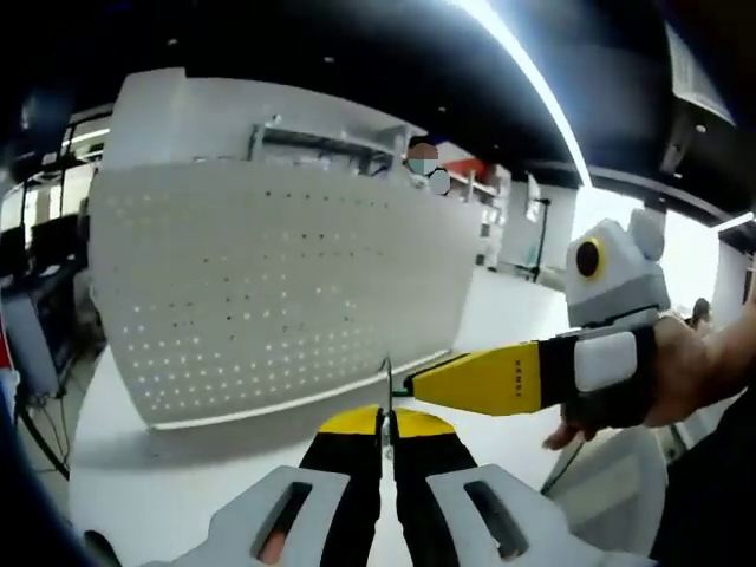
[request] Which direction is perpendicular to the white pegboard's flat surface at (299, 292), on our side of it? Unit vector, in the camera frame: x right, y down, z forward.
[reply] [0.59, 0.29, -0.75]
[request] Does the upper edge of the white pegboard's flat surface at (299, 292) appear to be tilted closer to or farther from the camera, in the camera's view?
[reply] closer
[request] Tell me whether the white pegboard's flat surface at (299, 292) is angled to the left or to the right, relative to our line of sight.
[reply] right
